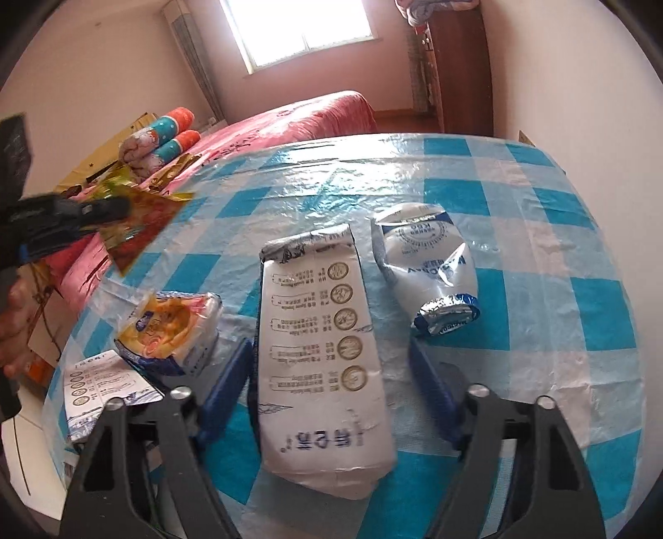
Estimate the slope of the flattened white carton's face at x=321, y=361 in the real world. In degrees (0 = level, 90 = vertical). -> 7 degrees.
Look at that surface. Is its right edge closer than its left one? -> Yes.
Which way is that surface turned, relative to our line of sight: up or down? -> Up.
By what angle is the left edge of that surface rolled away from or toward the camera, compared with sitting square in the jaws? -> Away from the camera by 7 degrees.
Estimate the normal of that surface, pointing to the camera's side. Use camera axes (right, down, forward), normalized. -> [-0.12, -0.63, -0.77]
